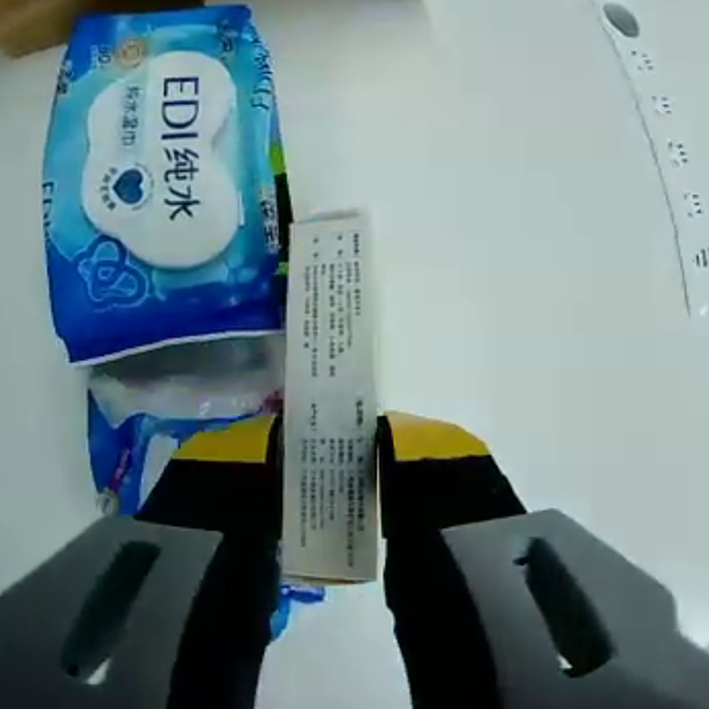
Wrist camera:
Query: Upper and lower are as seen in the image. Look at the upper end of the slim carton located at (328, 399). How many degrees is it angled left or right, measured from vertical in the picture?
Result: Right by 1 degree
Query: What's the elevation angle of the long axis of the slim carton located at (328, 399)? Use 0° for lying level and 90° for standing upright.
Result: 20 degrees
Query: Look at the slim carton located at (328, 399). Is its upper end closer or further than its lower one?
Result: Further
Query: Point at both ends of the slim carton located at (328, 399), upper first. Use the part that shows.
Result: (331, 209) and (326, 585)
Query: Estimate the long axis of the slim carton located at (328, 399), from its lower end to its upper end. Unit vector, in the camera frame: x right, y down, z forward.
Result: (-0.01, -0.96, 0.28)
